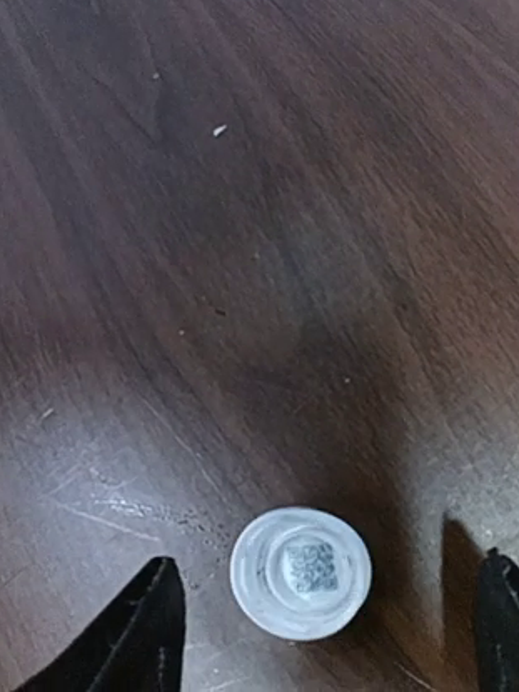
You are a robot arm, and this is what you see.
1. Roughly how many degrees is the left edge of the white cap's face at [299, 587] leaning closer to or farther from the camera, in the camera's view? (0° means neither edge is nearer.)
8 deg farther.
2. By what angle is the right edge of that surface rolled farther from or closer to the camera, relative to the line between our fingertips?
5 deg closer.
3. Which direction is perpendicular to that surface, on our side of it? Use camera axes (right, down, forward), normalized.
(-0.20, -0.25, -0.95)
